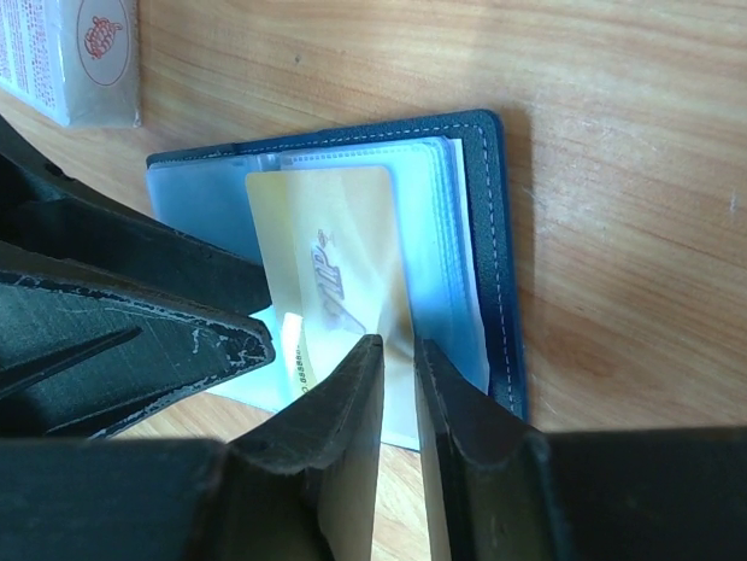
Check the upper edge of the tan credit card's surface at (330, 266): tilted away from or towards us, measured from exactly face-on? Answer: Towards
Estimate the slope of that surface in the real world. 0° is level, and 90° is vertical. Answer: 3 deg
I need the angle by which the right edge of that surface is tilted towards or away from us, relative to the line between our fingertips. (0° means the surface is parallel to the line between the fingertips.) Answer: Towards by 33 deg
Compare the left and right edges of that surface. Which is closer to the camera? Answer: Right
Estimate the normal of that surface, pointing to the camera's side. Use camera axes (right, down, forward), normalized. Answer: (-0.59, 0.31, -0.74)
